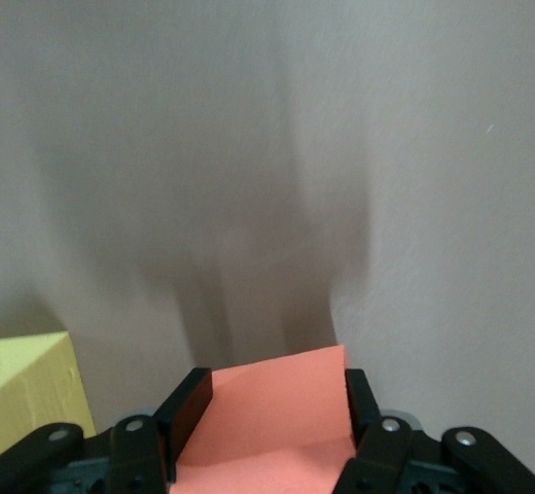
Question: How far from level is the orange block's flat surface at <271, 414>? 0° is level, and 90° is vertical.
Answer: 89°

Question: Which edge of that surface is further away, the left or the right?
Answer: the left edge

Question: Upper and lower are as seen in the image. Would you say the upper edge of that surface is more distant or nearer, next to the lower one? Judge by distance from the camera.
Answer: more distant

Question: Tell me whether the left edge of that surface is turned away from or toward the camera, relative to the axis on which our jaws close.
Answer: away from the camera

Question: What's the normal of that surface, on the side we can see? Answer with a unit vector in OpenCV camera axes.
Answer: (-0.25, -0.94, -0.22)

